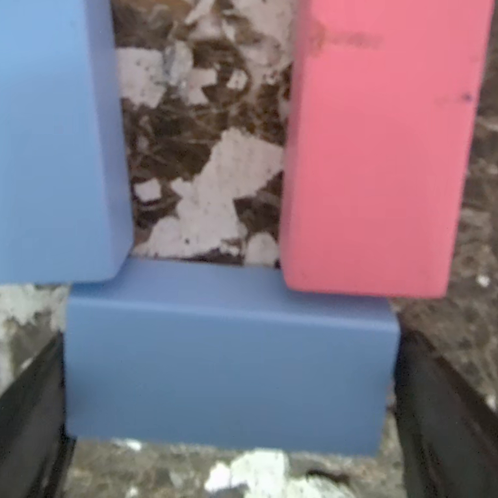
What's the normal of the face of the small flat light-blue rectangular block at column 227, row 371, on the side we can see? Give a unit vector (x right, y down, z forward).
(0.01, 0.48, -0.88)
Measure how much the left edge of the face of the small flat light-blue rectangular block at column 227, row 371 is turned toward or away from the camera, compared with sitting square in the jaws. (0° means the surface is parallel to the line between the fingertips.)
away by 1°
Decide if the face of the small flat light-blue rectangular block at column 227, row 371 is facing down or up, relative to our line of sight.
down
